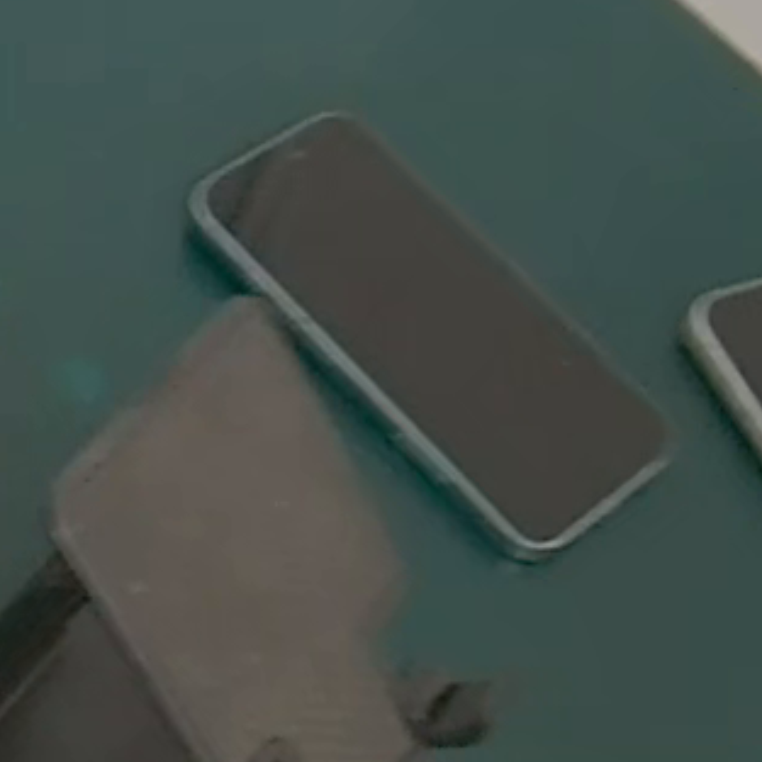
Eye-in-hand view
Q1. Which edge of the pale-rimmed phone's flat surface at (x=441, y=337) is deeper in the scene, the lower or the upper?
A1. The upper edge.

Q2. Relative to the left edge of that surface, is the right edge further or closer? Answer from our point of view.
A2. Further.

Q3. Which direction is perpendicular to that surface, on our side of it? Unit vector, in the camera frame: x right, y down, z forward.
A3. (0.33, -0.63, -0.70)

